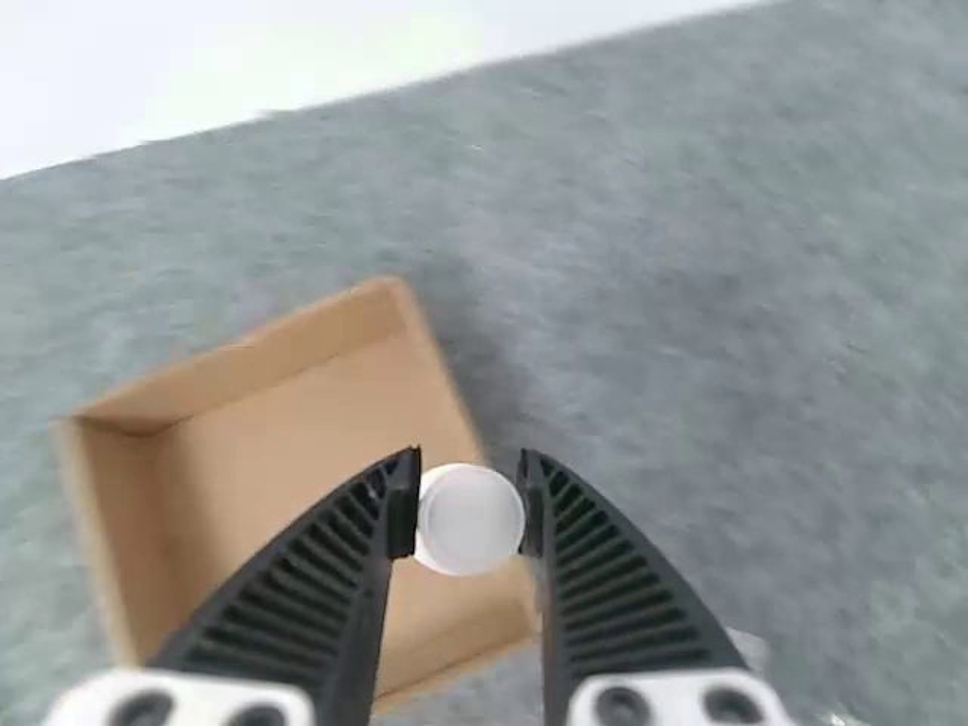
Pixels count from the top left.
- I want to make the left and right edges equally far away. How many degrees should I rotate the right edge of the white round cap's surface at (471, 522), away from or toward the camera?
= turn it 7° toward the camera
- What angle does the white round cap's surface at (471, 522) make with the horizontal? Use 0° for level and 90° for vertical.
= 26°
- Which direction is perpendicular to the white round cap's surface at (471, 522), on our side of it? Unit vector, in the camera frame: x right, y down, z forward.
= [0.13, 0.00, -0.99]
